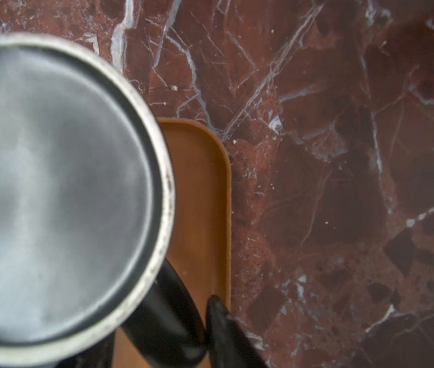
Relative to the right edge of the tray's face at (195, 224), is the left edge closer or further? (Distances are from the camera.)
closer
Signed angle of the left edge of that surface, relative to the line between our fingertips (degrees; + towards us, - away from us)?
-1
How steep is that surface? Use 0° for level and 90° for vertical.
1°
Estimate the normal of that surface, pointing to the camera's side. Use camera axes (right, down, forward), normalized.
(0.26, -0.02, -0.97)
